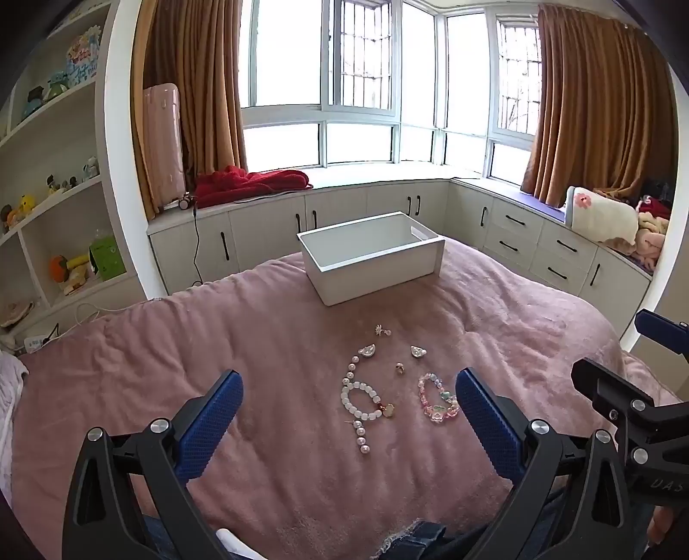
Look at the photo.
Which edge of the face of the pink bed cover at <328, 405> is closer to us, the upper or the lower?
Lower
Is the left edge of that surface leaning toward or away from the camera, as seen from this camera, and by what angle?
5 degrees away
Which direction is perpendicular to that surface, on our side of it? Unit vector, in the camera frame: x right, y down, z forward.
x=-0.03, y=-0.83, z=-0.55
